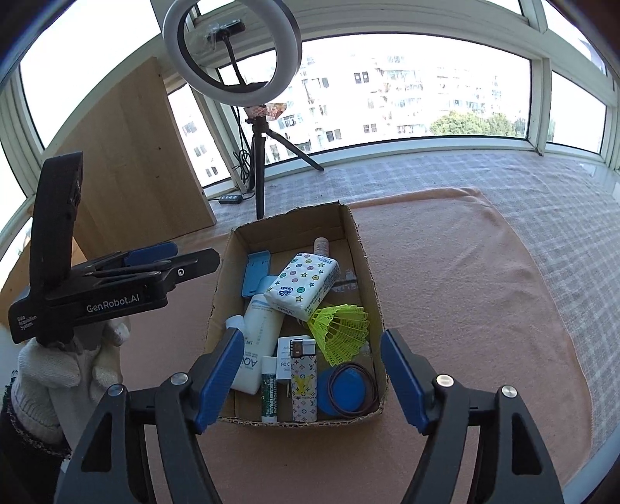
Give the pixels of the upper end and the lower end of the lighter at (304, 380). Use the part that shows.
(303, 339) and (305, 421)
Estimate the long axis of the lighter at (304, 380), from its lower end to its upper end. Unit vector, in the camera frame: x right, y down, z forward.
x=-0.01, y=-0.97, z=0.24
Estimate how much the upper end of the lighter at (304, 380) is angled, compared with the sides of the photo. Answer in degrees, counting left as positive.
1
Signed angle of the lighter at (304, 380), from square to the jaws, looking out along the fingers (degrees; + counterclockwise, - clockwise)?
1
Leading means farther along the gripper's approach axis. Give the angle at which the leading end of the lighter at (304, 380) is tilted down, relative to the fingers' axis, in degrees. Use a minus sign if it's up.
-65
